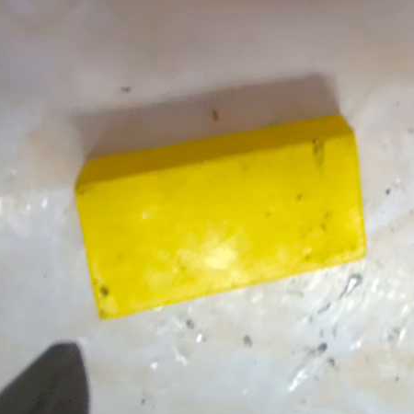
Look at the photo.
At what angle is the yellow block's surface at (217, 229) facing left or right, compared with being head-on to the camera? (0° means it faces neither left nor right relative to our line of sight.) 3° right
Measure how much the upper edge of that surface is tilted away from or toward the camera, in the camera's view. 27° toward
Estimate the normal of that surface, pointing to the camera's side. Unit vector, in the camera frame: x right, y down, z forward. x=0.03, y=0.42, z=-0.91
